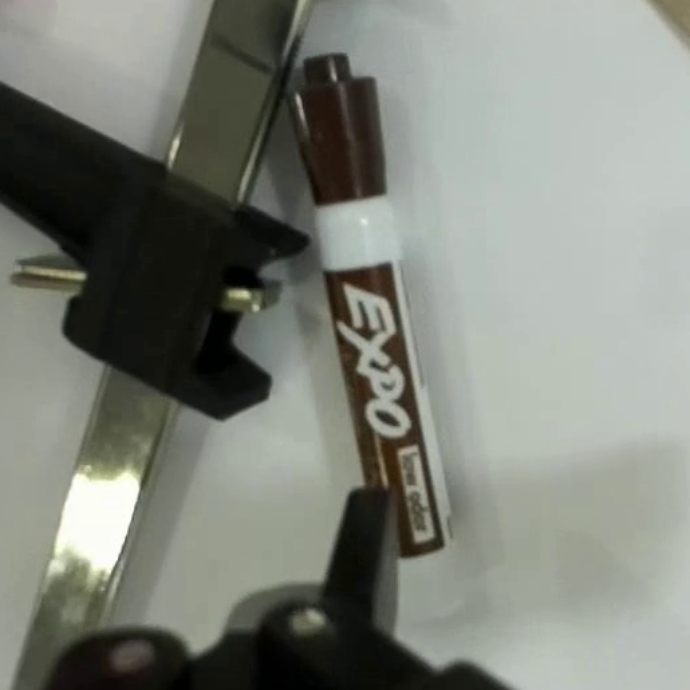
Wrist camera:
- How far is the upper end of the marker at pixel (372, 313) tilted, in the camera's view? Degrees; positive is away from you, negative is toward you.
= -8
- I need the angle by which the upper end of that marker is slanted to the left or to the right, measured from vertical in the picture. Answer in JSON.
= {"direction": "left", "degrees": 12}
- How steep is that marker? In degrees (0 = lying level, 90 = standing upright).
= 2 degrees.
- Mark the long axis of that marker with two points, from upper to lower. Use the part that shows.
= (318, 56) and (422, 555)
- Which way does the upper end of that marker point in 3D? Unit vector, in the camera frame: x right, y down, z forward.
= [-0.20, -0.97, -0.15]
